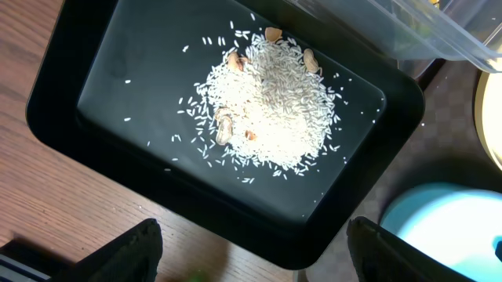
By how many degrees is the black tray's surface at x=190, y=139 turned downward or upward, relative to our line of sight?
13 degrees downward
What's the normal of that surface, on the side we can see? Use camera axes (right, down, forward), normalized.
[-0.04, 0.23, -0.97]
